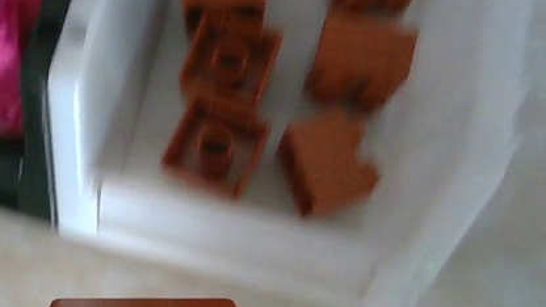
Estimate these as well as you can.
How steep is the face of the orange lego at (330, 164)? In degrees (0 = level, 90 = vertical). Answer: 4 degrees
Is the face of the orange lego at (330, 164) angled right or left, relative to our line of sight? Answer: right
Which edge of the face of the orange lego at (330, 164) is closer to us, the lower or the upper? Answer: lower
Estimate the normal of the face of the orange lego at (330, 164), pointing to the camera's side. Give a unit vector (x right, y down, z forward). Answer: [0.15, -0.20, -0.97]
